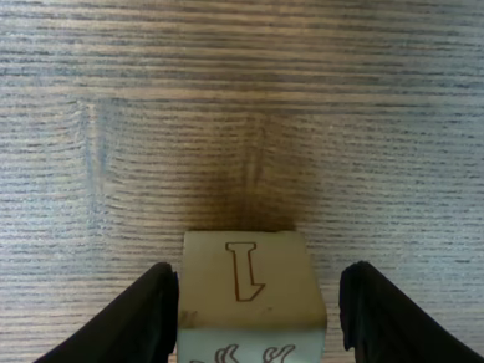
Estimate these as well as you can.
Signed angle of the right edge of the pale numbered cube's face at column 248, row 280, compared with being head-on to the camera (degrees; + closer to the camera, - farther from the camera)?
-7
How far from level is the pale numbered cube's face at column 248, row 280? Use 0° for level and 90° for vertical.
85°.
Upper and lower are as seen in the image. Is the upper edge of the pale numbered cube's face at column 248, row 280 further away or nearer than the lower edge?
Further away.
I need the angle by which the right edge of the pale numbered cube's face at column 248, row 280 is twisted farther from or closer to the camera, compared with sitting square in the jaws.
6° farther.
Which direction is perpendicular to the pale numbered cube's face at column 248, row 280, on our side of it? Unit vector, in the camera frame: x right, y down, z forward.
x=0.08, y=-0.82, z=-0.57
